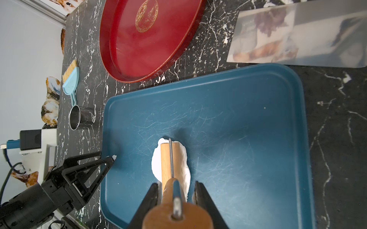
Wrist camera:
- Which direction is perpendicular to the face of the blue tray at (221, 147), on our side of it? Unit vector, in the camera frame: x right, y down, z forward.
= [-0.48, -0.10, -0.87]
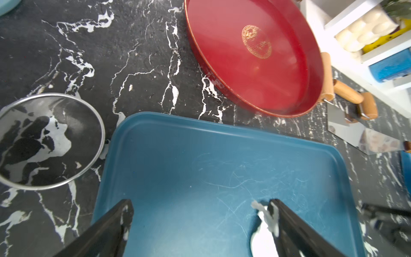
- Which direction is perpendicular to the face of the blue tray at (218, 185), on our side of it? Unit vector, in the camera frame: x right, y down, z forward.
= [0.37, -0.25, -0.90]
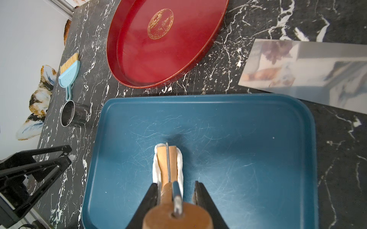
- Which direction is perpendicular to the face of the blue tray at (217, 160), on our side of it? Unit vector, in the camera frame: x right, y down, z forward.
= [-0.40, -0.20, -0.89]
